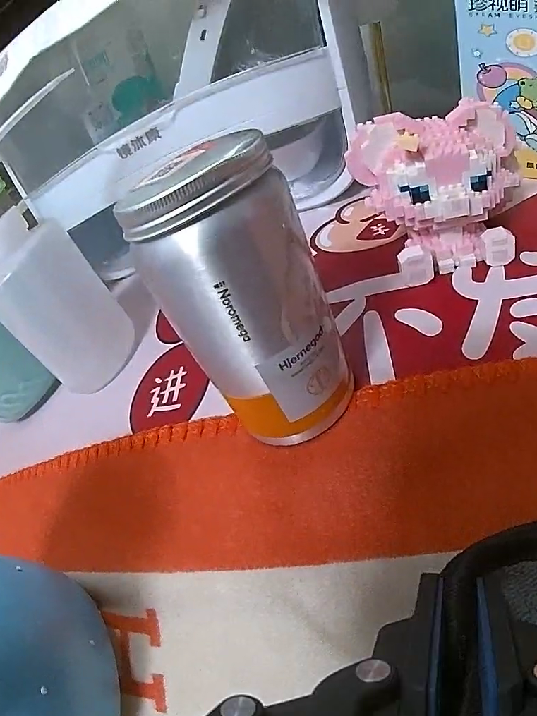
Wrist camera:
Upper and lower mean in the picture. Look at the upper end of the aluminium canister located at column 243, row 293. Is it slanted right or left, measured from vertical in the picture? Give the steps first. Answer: Ends: upper column 184, row 149; lower column 314, row 438
Result: left
